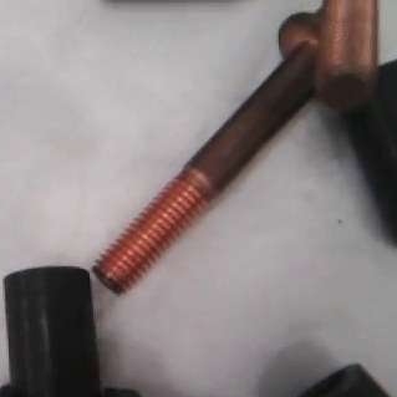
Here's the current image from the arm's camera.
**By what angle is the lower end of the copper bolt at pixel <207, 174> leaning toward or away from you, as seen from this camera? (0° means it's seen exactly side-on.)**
19 degrees toward.

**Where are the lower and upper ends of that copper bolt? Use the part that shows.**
<105, 285> and <326, 45>

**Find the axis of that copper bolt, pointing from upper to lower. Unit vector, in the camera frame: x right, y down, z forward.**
[-0.64, 0.72, -0.27]

